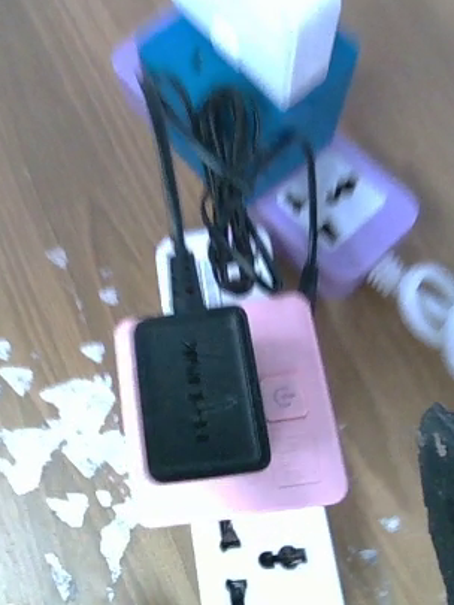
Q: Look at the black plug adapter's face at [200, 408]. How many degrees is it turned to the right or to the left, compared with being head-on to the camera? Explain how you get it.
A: Normal (right, down, forward): (-0.02, -0.25, -0.97)
Result: Left by 4 degrees
